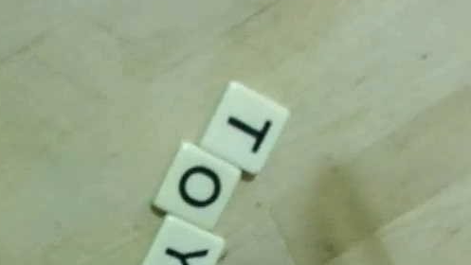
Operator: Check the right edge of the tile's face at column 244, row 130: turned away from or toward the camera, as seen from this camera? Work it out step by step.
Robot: Normal (right, down, forward): x=0.34, y=0.07, z=-0.94
Result: Away.
